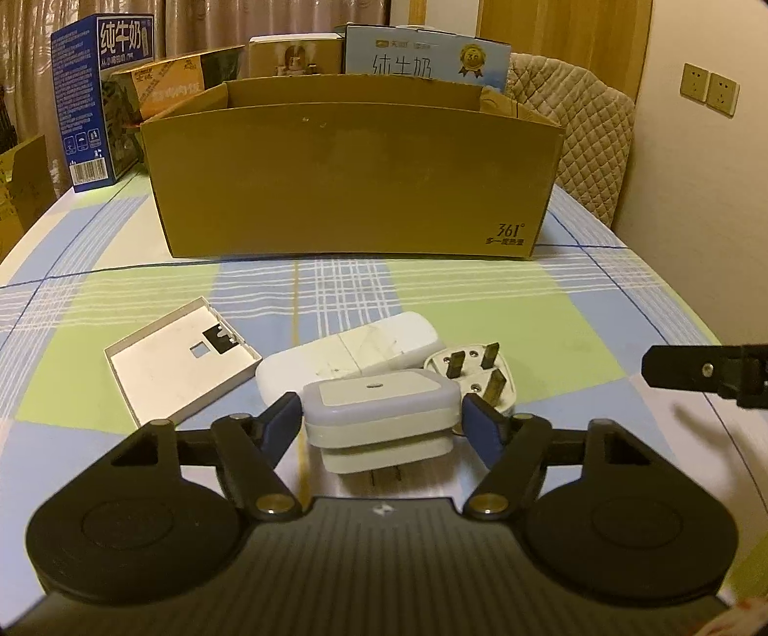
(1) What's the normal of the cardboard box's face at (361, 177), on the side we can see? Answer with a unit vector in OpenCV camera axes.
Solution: x=0.07, y=0.71, z=-0.70
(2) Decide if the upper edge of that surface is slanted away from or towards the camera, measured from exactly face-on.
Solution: towards
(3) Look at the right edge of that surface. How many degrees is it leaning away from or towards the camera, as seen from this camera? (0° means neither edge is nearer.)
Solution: 1° away
